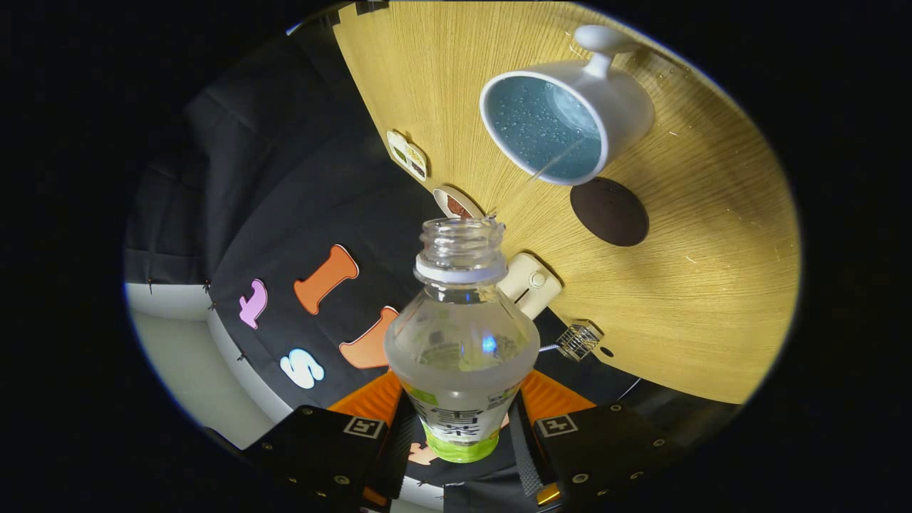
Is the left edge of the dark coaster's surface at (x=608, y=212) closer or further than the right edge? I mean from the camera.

Further

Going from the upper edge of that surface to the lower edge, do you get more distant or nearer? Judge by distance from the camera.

More distant

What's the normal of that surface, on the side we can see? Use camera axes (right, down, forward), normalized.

[-0.73, 0.66, -0.20]

